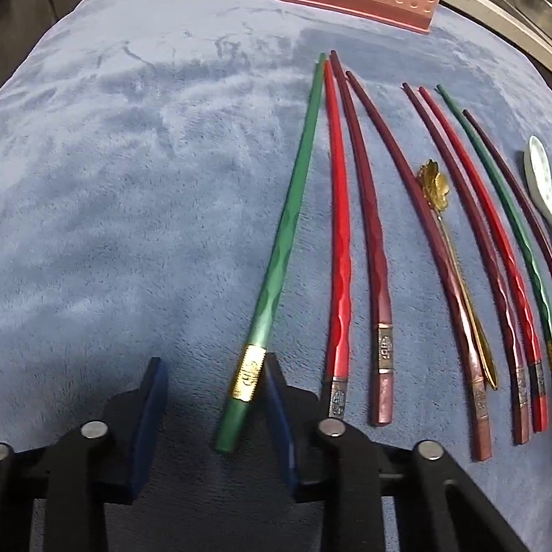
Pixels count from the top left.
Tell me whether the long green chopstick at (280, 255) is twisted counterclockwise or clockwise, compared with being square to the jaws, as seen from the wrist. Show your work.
Ends: upper (323, 54); lower (221, 453)
Axis, lower to upper (right, down, forward): (0.23, -0.88, 0.42)
Fingers: (-0.19, -0.26, 0.95)
Result: clockwise
